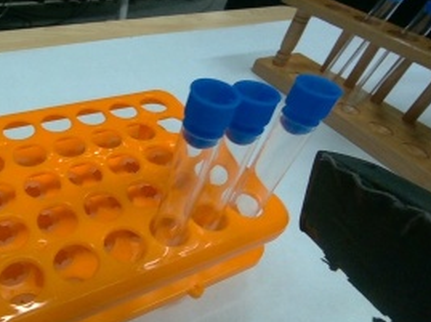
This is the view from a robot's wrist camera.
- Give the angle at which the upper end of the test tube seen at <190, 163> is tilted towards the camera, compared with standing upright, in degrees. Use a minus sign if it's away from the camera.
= 3
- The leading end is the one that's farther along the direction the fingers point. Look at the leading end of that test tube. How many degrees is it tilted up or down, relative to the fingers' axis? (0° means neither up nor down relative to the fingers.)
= 63° down
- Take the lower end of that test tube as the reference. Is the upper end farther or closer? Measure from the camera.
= closer
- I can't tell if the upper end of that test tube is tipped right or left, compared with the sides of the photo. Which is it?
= right
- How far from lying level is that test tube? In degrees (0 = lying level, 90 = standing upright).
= 86°
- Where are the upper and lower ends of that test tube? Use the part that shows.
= <217, 80> and <164, 244>
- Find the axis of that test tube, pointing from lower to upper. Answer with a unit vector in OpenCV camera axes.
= x=0.26, y=-0.70, z=-0.67
